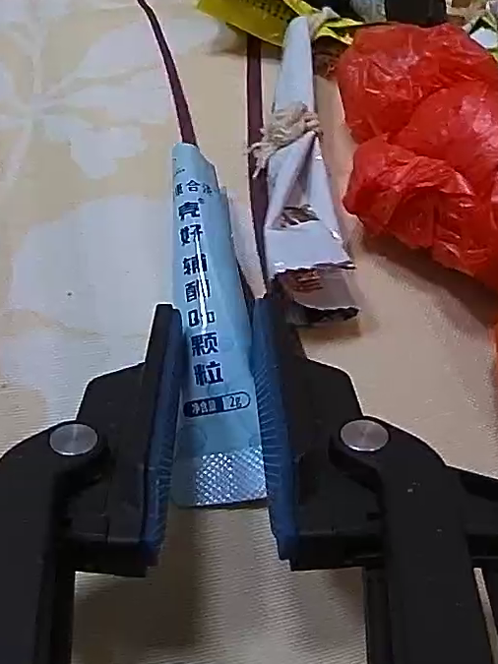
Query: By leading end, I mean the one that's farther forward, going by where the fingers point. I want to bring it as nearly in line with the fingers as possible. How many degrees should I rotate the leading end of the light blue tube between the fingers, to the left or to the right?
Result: Turn it 5 degrees right
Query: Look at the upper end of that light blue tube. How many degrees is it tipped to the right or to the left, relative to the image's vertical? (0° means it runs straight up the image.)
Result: 5 degrees left
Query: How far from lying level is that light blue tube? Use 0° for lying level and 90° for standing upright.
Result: 7 degrees
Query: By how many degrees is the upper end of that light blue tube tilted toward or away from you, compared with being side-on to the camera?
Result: 29 degrees away
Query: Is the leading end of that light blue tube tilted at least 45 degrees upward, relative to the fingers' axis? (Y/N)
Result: N
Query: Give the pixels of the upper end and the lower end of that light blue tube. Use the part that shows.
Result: (197, 142) and (227, 504)
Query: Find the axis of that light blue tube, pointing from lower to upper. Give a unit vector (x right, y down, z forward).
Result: (-0.11, -0.90, 0.43)
